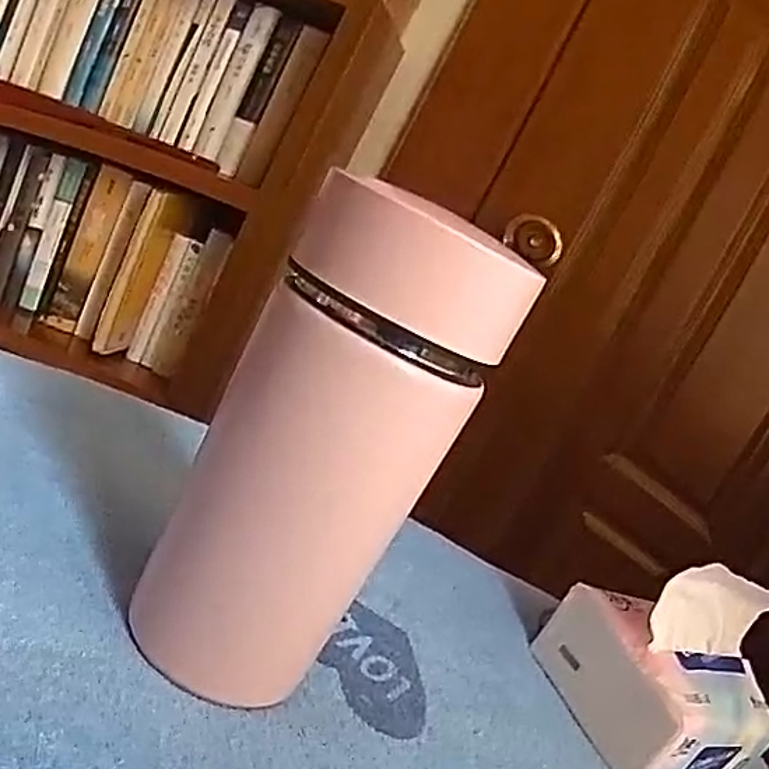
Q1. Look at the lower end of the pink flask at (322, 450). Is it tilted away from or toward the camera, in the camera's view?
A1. away

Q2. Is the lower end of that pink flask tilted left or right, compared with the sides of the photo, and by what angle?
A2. 27 deg left

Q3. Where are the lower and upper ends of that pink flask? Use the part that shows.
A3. (196, 694) and (443, 209)

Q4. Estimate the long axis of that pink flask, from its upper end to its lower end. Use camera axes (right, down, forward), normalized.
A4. [-0.46, 0.86, 0.24]

